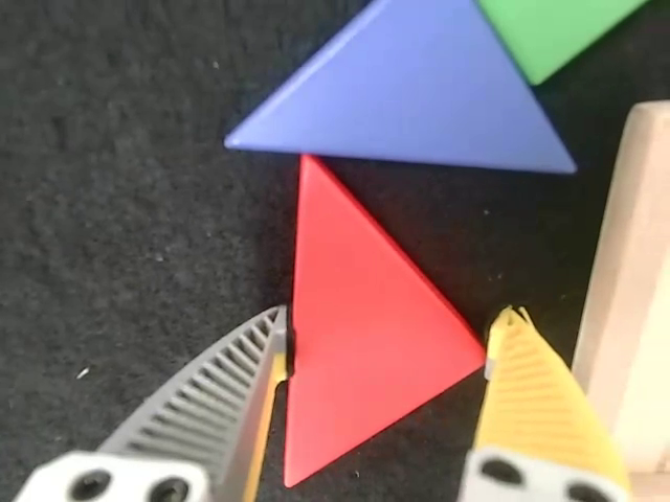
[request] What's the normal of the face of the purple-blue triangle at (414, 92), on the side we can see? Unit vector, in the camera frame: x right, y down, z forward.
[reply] [0.01, 0.53, -0.85]
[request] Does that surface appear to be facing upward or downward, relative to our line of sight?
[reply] down
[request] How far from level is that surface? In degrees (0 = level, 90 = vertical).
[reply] 4 degrees
